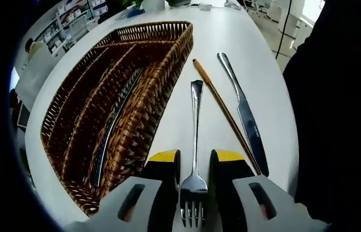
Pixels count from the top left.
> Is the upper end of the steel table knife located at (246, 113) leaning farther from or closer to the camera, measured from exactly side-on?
farther from the camera
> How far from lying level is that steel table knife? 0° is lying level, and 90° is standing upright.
1°
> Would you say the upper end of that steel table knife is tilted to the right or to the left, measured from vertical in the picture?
to the left
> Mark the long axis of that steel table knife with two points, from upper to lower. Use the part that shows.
(219, 52) and (263, 177)
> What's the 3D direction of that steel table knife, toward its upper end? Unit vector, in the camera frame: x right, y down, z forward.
x=-0.07, y=-0.89, z=0.45
